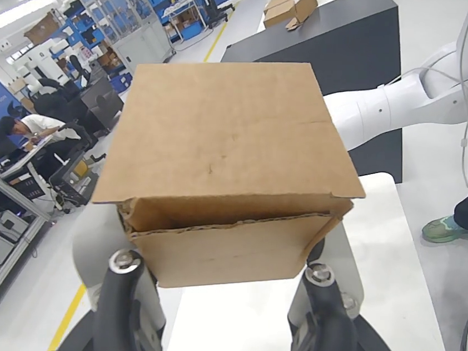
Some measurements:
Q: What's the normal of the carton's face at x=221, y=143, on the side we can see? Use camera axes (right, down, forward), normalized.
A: (0.04, -0.64, -0.77)
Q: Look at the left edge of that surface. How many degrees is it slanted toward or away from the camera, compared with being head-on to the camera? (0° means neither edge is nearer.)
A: 0 deg
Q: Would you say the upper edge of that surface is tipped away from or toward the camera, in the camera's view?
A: Away
